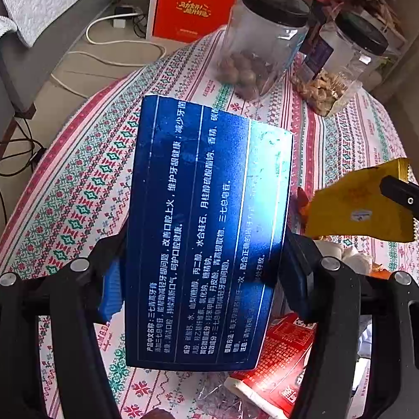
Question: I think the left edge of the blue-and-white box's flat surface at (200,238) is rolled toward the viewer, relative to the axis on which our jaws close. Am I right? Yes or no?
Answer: yes

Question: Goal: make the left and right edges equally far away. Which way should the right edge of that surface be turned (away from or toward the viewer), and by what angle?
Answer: turn it toward the viewer by 13 degrees

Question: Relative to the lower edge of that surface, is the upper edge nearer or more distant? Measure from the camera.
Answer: nearer

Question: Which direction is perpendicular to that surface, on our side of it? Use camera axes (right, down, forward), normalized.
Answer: x=0.25, y=0.13, z=-0.96

